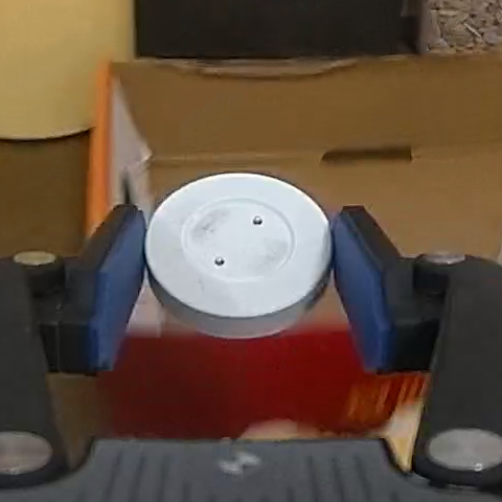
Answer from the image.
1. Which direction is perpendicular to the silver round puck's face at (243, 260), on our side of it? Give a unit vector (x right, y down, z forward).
x=0.02, y=-0.55, z=-0.83
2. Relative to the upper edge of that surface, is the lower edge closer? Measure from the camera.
yep
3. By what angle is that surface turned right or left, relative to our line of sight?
right by 1 degree
